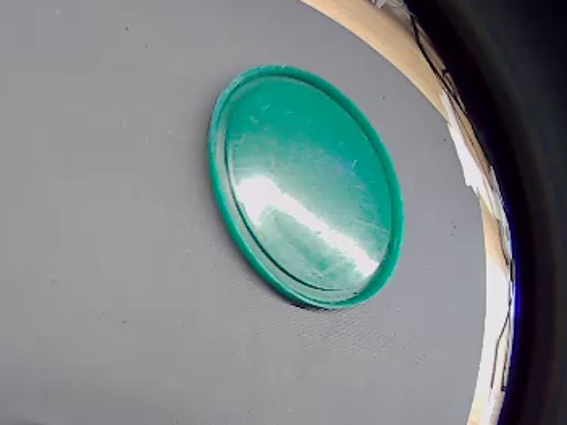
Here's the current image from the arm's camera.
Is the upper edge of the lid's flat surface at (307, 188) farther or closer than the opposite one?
Farther.
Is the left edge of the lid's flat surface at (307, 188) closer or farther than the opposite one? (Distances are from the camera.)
Closer.
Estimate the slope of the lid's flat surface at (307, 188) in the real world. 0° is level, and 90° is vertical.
1 degree.
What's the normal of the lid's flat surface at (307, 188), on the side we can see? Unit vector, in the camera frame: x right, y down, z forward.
(0.42, -0.24, -0.88)
